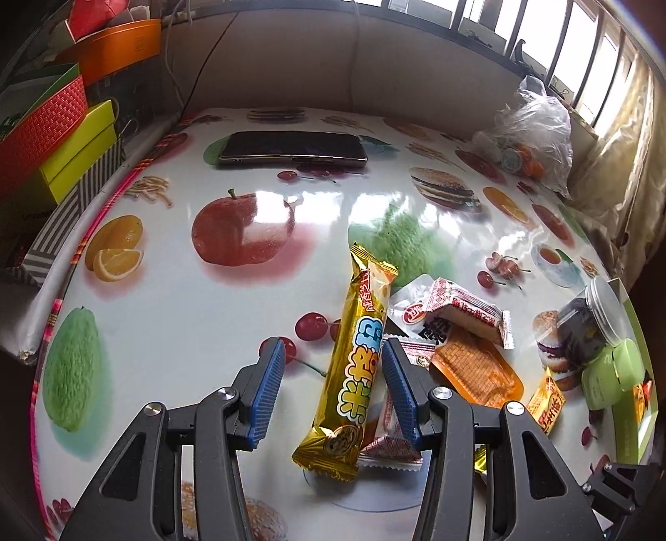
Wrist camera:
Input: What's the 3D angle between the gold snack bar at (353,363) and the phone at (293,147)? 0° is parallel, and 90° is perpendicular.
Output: 72°
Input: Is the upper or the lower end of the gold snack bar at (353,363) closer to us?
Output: Lower
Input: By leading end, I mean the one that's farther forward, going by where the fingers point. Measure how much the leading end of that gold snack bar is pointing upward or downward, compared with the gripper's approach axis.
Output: 39° up
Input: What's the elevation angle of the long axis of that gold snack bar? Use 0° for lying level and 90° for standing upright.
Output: 1°
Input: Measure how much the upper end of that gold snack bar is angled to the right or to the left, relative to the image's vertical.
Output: 13° right
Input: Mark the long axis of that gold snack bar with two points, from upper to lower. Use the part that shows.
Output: (376,247) and (324,476)
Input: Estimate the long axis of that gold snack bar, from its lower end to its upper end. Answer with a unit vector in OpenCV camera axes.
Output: (0.23, -0.77, 0.59)
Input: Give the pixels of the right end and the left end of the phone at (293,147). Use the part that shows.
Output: (367,152) and (218,149)
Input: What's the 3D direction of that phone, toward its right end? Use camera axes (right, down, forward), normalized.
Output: (0.99, 0.01, 0.15)
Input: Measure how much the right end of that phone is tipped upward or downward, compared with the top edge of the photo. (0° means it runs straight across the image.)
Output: 1° down
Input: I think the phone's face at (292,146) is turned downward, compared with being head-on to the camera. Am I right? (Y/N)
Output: N
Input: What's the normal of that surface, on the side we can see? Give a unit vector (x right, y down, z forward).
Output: (0.12, -0.58, -0.80)
